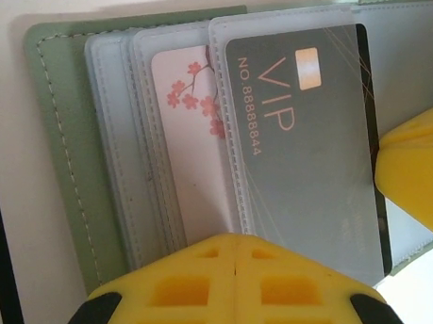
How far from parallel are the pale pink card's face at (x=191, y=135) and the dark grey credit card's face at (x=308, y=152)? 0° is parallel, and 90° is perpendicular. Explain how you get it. Normal (right, down, forward): x=0.39, y=0.13, z=-0.91
Other normal: x=0.49, y=0.12, z=-0.86
Result: 7 degrees
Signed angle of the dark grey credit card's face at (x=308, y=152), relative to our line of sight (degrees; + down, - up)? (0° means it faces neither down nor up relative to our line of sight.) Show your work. Normal (right, down, forward): x=0.49, y=0.12, z=-0.86
Result: 7
